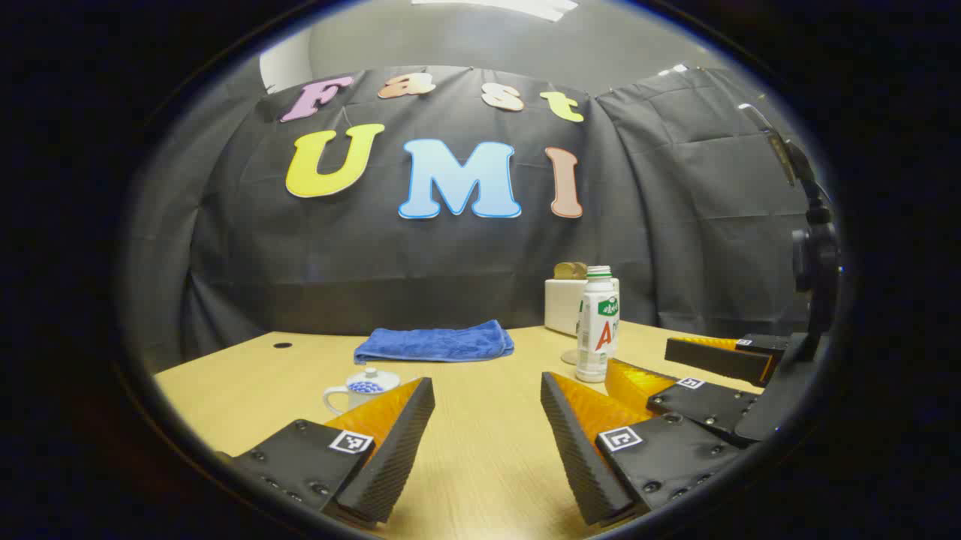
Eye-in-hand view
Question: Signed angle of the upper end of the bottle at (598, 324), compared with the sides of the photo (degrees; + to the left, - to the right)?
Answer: -5

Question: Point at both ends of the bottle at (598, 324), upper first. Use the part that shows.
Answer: (600, 265) and (589, 382)

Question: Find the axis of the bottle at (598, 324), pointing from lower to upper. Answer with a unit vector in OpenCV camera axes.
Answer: x=0.04, y=-1.00, z=0.08

